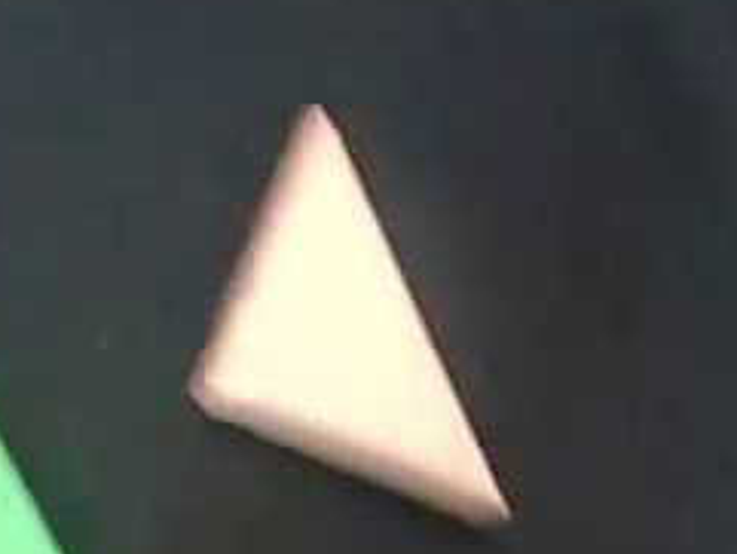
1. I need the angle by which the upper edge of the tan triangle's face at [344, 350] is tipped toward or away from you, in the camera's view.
14° away
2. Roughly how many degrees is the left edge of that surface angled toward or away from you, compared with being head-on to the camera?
25° toward
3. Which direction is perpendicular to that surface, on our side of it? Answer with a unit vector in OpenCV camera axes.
(0.42, -0.27, -0.87)
